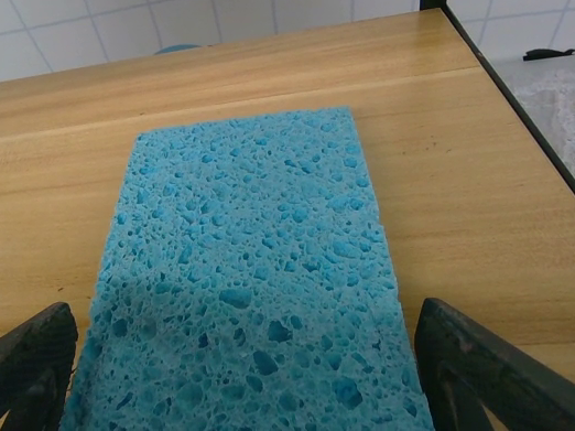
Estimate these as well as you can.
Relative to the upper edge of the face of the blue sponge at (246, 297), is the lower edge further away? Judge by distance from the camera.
no

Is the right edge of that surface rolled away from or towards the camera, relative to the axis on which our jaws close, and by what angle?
towards by 6 degrees

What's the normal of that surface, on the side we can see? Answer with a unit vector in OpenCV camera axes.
[-0.05, -0.65, -0.76]

